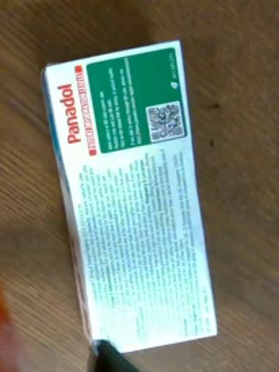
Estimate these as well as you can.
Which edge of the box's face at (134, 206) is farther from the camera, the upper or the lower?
Lower
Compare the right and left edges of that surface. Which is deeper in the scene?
Right
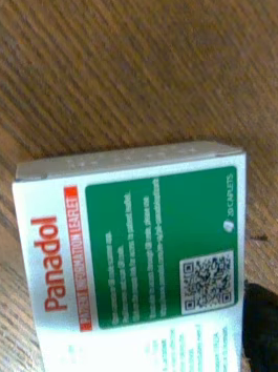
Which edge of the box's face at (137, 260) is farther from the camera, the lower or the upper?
Lower
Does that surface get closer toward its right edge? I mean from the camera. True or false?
False
